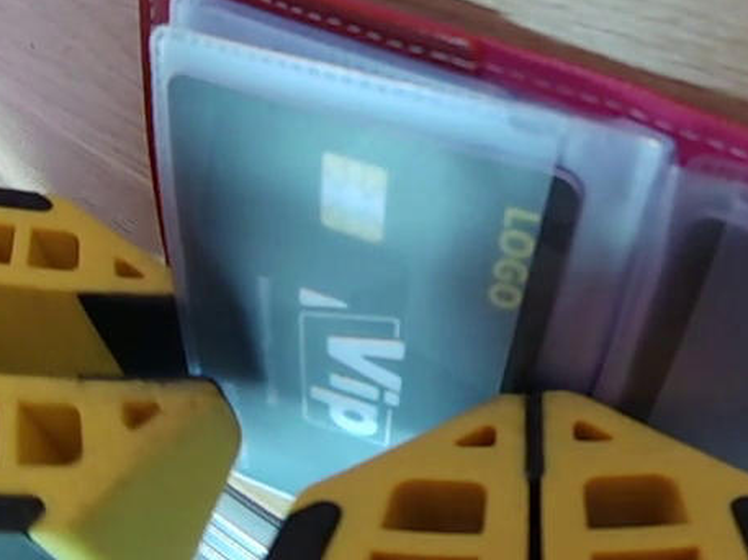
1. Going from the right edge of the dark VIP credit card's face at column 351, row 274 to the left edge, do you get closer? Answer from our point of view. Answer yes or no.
No.
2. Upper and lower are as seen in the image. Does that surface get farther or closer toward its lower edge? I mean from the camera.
Farther.
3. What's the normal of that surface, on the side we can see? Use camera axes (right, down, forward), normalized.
(-0.39, 0.57, -0.72)
